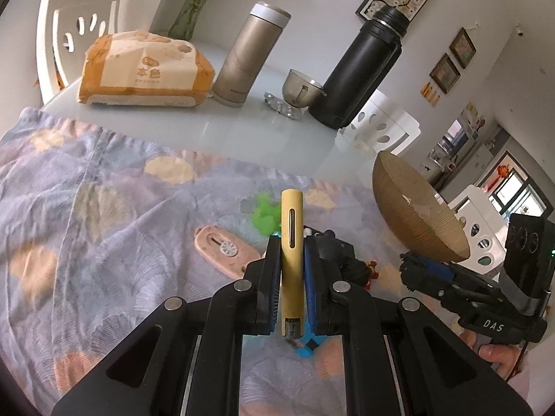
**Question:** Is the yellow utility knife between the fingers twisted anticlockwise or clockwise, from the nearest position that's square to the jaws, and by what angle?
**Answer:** 0 deg.

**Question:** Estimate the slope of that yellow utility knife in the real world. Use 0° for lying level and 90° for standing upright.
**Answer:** 31 deg.

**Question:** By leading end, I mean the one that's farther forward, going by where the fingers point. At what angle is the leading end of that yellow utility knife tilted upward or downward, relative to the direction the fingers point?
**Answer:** Upward by 59 deg.

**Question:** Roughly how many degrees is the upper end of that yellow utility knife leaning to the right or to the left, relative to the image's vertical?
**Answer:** 0 deg.

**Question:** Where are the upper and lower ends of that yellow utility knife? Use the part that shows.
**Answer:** [292, 189] and [292, 339]

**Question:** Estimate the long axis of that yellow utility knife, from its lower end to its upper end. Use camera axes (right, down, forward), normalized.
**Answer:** [0.01, -0.99, 0.17]

